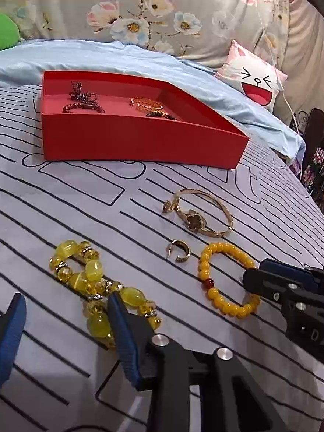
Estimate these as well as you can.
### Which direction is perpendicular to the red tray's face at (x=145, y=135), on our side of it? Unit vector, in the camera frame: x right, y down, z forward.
(0.33, 0.75, -0.57)

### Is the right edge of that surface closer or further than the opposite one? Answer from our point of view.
further

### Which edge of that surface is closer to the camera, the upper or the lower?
the upper edge

